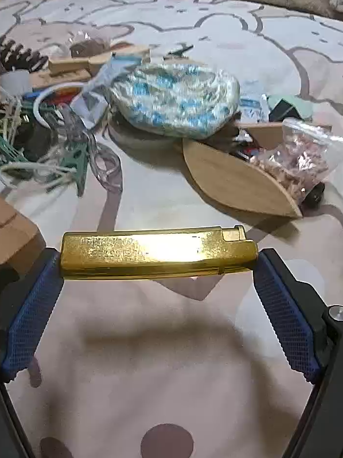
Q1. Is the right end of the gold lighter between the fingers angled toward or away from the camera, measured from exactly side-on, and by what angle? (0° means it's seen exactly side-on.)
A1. Away by 2 degrees

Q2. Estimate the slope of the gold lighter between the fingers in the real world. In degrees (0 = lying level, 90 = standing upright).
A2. 3 degrees

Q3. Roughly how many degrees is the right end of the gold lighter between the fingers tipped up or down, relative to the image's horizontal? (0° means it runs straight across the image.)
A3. Up by 2 degrees

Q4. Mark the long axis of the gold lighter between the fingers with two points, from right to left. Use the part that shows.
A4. 257,248 and 59,256

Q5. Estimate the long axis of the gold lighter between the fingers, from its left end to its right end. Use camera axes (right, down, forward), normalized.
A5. x=1.00, y=-0.05, z=0.07

